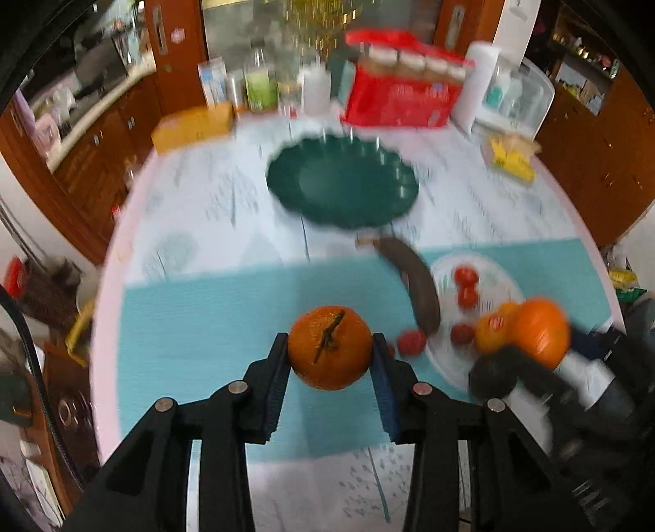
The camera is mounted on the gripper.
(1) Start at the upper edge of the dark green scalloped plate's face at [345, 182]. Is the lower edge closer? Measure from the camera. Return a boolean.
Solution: true
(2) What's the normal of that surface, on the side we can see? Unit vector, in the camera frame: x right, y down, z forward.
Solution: (0.06, -0.48, -0.88)
